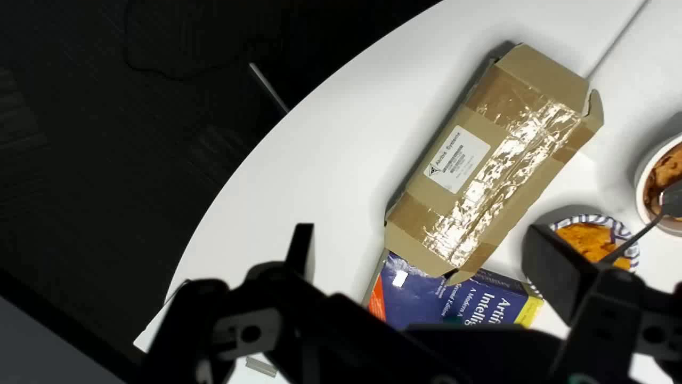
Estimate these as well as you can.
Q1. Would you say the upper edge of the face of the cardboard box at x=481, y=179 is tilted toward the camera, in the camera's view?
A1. yes

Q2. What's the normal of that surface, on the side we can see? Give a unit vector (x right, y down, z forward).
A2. [-0.28, 0.28, -0.92]

